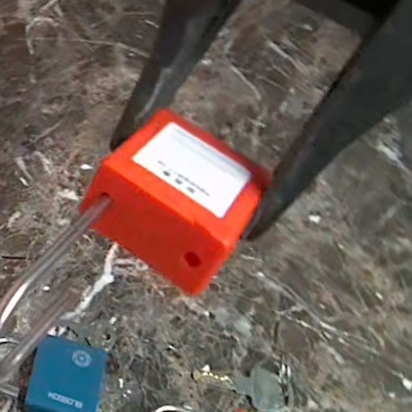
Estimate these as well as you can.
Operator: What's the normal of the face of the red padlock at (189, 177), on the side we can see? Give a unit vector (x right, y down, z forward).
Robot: x=0.46, y=-0.72, z=-0.52
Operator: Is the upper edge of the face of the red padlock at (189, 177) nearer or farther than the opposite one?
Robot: Farther
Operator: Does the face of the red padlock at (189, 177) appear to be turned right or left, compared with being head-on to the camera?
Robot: Right
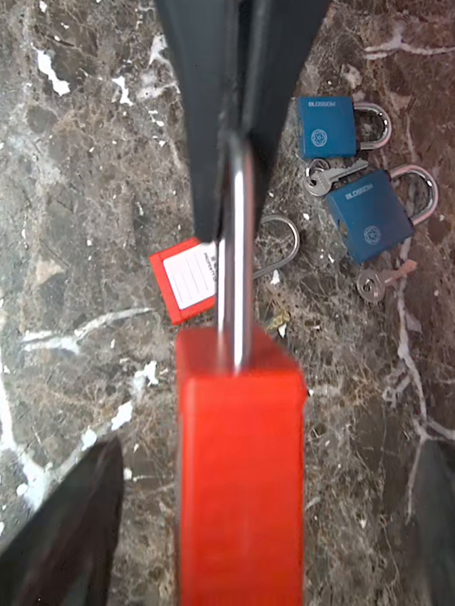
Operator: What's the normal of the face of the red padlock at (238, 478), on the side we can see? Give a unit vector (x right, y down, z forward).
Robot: x=0.11, y=0.20, z=-0.97
